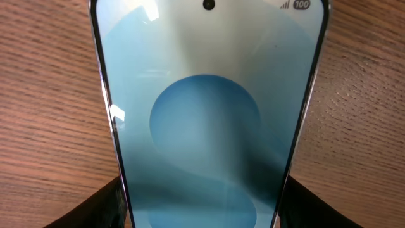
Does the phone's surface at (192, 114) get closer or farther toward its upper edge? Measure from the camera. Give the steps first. Normal (right, down, forward): x=0.02, y=0.37, z=-0.93
Result: Closer
